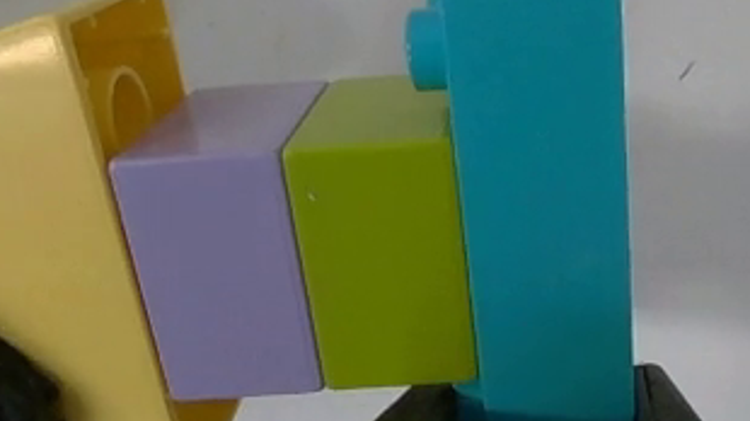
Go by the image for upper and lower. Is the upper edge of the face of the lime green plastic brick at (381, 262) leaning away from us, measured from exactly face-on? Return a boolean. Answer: False
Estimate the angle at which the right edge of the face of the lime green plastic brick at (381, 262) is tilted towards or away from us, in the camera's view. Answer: Towards by 13°.
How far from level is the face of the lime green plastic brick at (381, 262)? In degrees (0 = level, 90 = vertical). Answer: 22°.
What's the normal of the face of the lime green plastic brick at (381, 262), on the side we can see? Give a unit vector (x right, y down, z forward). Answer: [-0.21, 0.36, -0.91]
